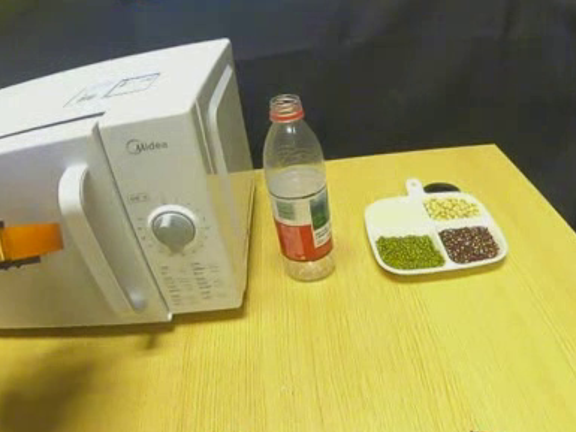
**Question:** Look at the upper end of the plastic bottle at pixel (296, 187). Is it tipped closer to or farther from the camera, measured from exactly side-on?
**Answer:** closer to the camera

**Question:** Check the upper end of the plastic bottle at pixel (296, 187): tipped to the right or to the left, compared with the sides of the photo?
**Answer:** to the left

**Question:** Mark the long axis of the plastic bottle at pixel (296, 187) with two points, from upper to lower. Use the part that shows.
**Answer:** (283, 94) and (311, 281)

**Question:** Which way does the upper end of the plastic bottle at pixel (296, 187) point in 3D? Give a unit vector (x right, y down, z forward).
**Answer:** x=-0.13, y=-0.89, z=-0.43

